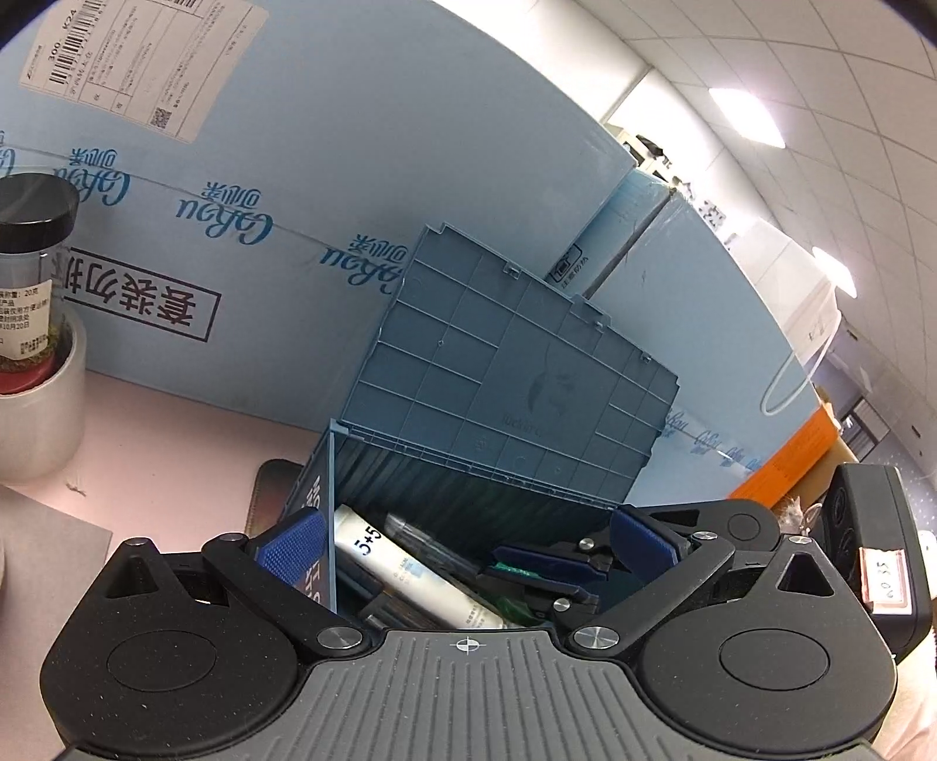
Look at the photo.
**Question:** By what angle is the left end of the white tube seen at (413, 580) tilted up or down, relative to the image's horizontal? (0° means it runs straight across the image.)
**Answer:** 35 deg up.

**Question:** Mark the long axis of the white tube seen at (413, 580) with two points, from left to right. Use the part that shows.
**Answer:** (330, 517) and (500, 637)

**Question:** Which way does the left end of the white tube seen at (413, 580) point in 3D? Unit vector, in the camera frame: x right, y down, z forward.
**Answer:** (-0.80, -0.59, 0.06)

